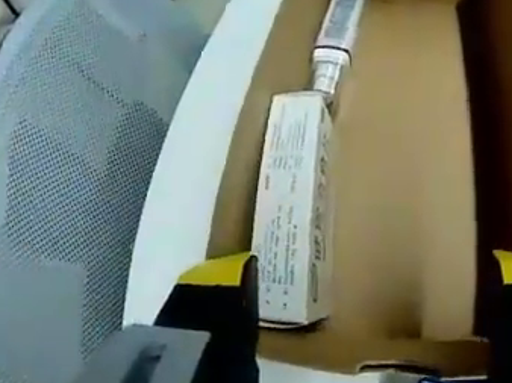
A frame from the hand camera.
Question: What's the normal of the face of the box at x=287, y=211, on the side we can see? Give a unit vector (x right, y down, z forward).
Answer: (-0.32, -0.31, -0.90)

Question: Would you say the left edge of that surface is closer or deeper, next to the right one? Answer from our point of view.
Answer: deeper

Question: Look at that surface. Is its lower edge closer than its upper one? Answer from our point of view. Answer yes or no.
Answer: yes

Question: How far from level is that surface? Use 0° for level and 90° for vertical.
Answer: 2°

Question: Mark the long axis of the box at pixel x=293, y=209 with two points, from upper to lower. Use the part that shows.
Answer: x=301, y=91 and x=293, y=326

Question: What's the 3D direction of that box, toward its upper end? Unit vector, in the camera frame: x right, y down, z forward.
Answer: (0.10, -0.96, 0.25)

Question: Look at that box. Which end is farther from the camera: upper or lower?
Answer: the upper end

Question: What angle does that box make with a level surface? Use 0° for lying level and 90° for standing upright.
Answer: 3°

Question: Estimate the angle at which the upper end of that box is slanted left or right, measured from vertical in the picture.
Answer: 2° right

